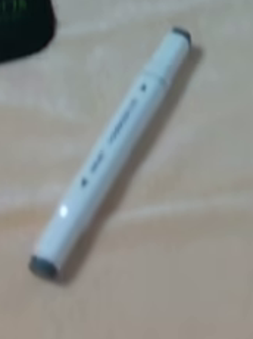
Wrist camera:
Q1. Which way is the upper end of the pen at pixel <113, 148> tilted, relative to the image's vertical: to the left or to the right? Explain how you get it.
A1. Ends: upper <185, 30>; lower <36, 275>
Result: To the right.

